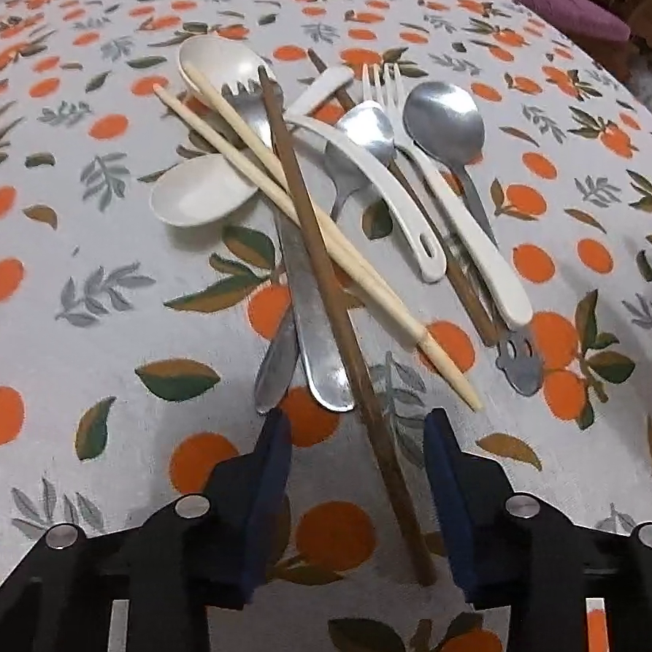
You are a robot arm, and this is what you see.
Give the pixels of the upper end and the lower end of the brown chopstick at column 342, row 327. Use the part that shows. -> column 259, row 68 and column 430, row 585
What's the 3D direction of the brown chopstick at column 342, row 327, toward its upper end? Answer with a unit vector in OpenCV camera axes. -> [-0.29, -0.91, 0.31]
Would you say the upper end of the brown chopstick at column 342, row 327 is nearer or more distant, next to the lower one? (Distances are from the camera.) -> More distant
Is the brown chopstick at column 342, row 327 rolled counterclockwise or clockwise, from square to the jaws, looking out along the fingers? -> Counterclockwise
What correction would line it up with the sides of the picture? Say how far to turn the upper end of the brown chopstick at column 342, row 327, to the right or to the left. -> Turn it 18 deg to the right
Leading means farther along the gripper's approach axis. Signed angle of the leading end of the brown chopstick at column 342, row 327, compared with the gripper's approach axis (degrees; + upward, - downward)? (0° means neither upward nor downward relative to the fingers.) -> 55
